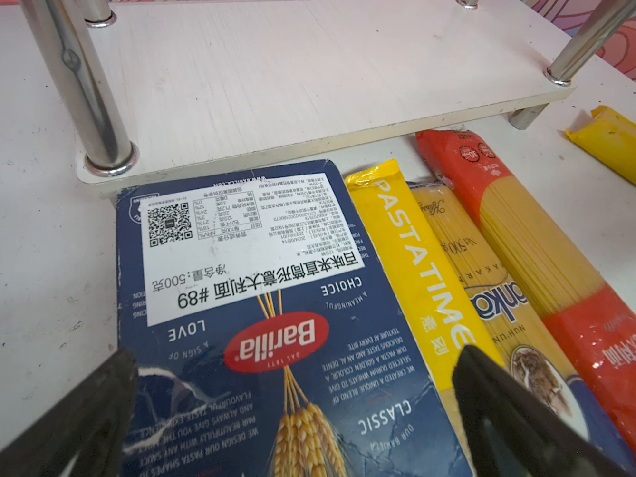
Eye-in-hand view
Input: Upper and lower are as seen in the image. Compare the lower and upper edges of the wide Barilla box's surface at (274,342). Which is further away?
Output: upper
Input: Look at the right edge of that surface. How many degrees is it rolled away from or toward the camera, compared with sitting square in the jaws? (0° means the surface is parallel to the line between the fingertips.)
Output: away by 11°
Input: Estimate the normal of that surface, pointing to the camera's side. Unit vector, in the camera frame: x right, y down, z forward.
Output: (0.25, -0.43, -0.87)
